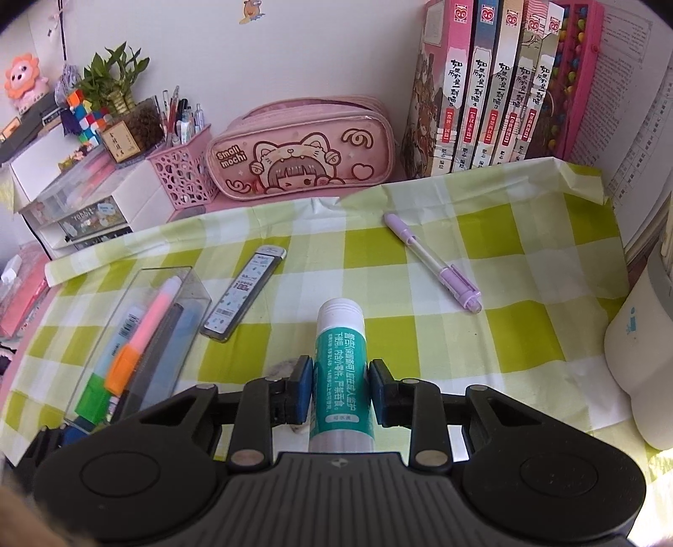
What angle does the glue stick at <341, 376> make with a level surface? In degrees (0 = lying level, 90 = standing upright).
11 degrees
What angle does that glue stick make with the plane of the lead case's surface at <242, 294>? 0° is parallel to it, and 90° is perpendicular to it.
12 degrees
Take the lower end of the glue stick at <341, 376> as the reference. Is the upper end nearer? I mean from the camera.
No
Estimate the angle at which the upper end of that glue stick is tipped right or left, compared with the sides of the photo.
Right by 1 degree
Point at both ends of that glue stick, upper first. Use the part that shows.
<342, 298> and <339, 453>
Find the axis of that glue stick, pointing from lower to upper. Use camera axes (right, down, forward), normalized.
(0.03, -0.57, 0.82)
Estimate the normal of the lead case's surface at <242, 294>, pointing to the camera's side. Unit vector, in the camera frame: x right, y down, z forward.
(-0.15, -0.68, -0.72)
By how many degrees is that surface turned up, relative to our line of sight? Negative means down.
43
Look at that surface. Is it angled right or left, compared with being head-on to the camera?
Left
